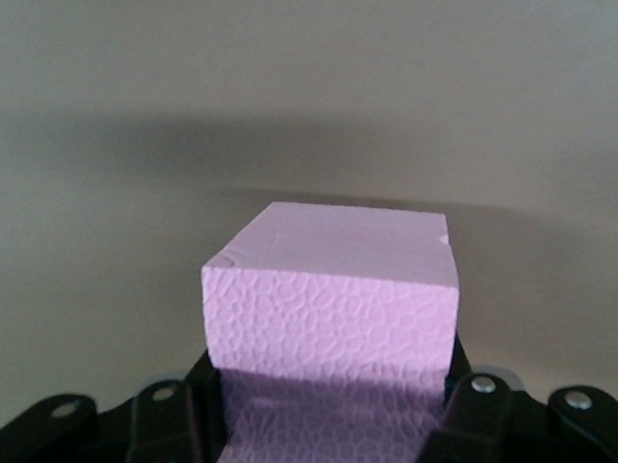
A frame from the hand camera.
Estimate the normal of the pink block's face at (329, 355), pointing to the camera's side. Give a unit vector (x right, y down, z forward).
(-0.16, 0.30, -0.94)
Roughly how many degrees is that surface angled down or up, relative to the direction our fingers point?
down by 2 degrees
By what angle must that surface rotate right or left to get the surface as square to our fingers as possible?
turn it right by 3 degrees
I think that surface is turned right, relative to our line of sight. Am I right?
nope
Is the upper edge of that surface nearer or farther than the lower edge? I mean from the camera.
nearer
